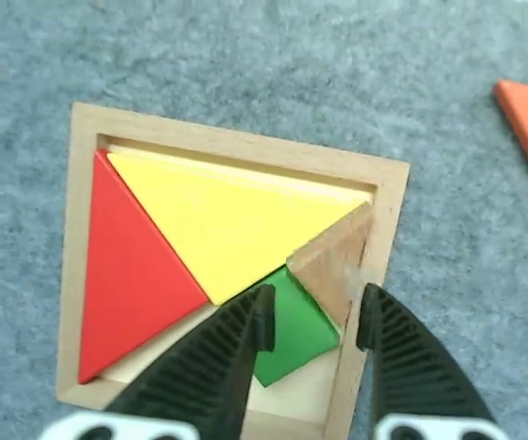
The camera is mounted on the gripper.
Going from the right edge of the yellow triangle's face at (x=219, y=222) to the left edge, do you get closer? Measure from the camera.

no

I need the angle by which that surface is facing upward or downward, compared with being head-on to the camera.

downward by 9 degrees

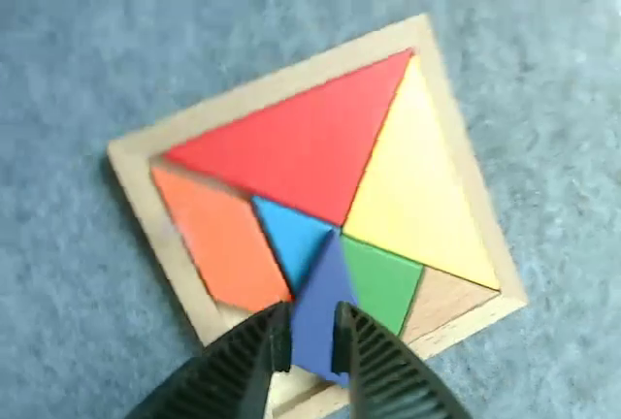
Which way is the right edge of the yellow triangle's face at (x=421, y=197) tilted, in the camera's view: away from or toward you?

away from me

